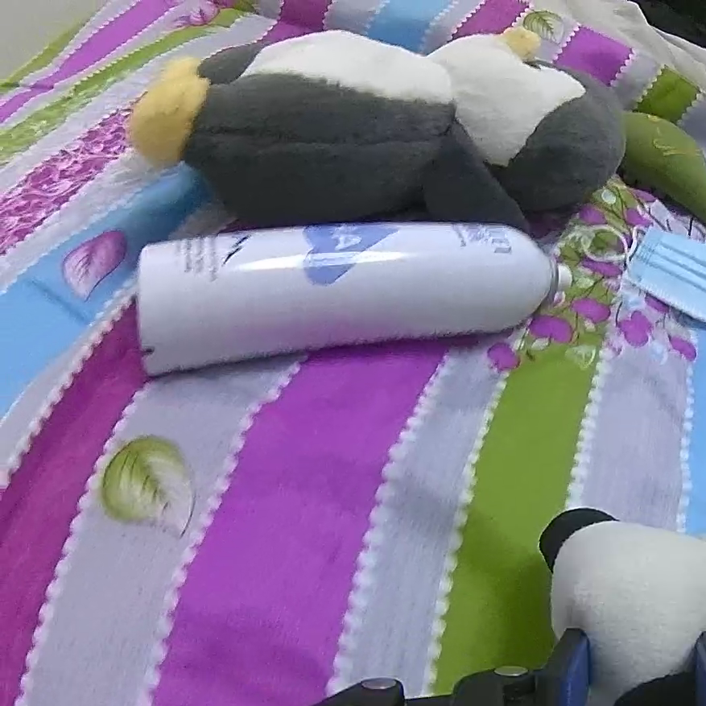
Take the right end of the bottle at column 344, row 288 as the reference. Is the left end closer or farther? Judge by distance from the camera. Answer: closer
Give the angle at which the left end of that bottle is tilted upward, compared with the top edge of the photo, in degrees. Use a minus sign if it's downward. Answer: -7
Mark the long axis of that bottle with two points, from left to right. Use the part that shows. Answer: column 137, row 323 and column 557, row 275
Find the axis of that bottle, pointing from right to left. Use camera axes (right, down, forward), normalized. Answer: [-0.96, 0.12, -0.27]
